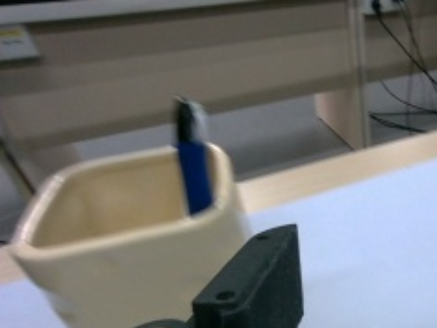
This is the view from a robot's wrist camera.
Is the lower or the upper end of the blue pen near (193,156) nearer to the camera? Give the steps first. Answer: Ends: upper (185,97); lower (200,213)
Axis, lower to upper (right, down, forward): (-0.06, -0.91, -0.41)
Result: Upper.
